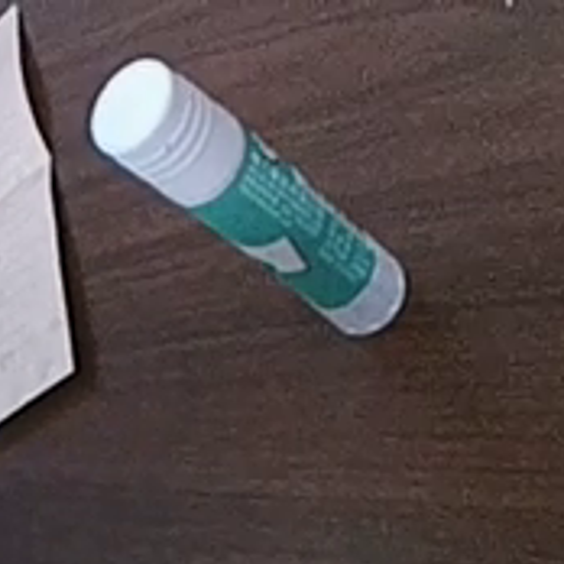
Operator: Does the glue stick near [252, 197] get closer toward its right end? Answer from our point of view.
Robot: No.
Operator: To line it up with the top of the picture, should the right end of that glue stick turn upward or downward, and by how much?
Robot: Turn it 39° upward.
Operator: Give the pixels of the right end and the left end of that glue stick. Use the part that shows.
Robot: [393, 319] and [104, 87]
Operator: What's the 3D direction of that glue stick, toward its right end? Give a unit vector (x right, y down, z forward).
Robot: (0.59, 0.45, 0.68)
